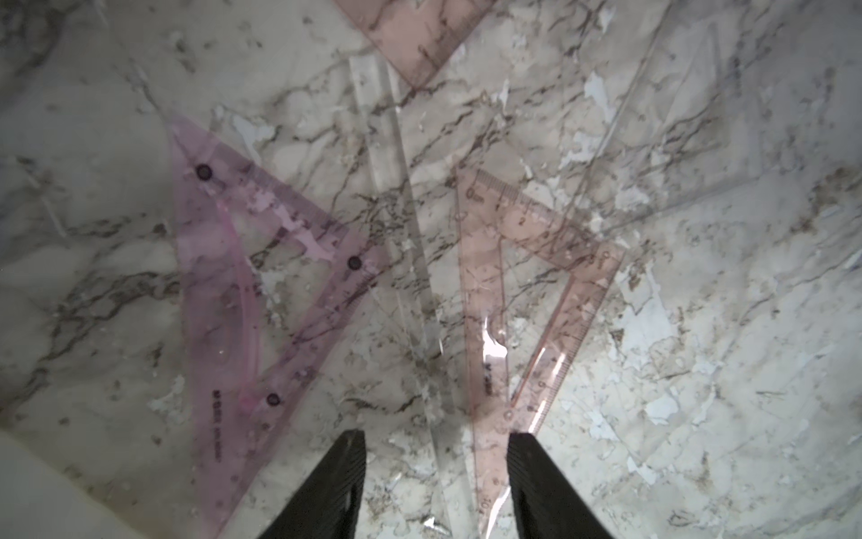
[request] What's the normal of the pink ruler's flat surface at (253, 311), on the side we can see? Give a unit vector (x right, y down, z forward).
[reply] (0.13, 0.16, -0.98)
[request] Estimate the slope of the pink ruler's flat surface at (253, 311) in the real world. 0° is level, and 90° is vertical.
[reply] 0°
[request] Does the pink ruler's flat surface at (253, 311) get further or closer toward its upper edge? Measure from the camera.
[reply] closer
